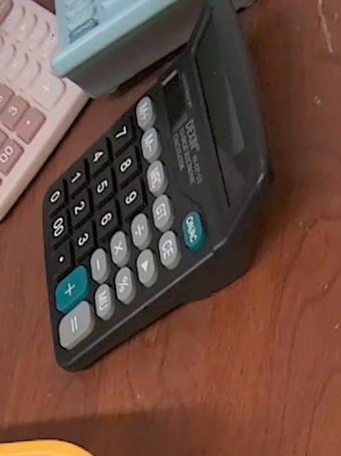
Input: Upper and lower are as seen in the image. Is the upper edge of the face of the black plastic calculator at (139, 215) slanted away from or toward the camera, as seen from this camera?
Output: away
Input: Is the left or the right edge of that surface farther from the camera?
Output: left
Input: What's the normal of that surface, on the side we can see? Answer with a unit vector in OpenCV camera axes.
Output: x=-0.65, y=-0.51, z=-0.56
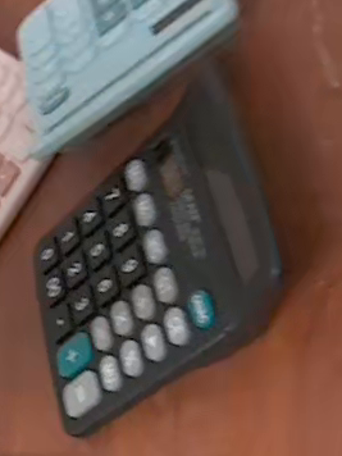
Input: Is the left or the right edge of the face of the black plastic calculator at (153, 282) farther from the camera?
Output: left
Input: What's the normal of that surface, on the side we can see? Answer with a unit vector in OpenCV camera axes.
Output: x=-0.66, y=-0.33, z=-0.68
